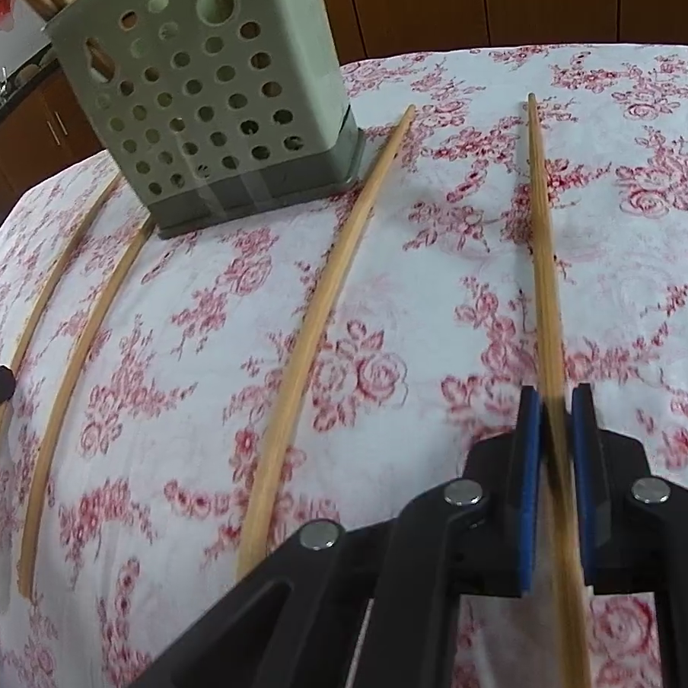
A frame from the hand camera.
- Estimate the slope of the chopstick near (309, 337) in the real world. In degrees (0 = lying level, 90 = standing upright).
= 1 degree
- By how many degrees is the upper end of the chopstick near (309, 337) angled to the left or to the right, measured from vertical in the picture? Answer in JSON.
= {"direction": "right", "degrees": 20}
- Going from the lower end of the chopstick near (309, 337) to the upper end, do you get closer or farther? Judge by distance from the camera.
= farther
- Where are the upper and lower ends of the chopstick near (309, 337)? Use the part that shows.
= (415, 106) and (246, 581)
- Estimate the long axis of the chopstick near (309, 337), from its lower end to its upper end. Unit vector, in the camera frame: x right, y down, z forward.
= (0.29, -0.84, 0.45)
